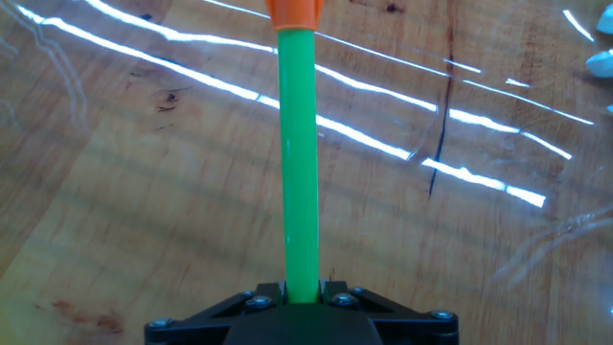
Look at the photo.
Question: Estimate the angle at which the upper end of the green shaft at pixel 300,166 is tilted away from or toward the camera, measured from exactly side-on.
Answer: 5° toward the camera

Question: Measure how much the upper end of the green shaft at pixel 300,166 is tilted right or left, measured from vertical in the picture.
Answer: 2° left

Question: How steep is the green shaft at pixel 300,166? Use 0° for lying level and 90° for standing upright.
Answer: 28°

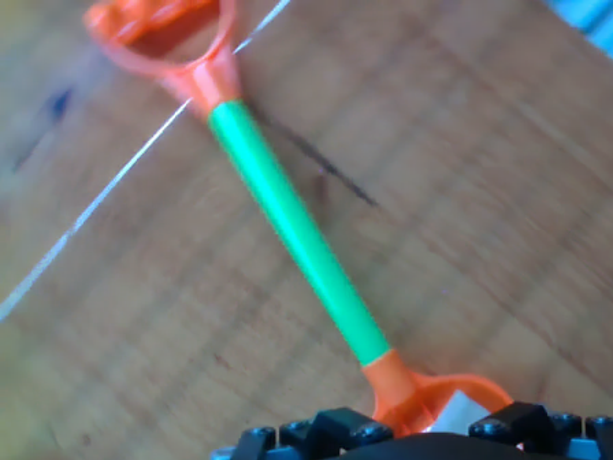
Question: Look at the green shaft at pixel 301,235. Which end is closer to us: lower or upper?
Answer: the lower end

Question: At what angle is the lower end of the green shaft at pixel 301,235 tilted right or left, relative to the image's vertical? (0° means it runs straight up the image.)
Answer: 32° right

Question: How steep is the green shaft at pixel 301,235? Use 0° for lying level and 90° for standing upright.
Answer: 1°

